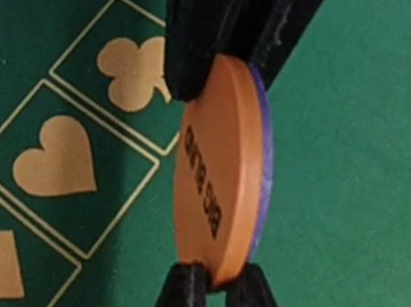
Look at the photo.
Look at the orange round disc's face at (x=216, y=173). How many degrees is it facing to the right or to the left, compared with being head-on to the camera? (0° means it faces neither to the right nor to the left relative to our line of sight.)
70° left
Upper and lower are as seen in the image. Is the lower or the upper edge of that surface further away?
upper
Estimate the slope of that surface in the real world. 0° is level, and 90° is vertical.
71°
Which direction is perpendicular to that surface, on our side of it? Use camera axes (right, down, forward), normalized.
x=-0.94, y=-0.13, z=-0.31
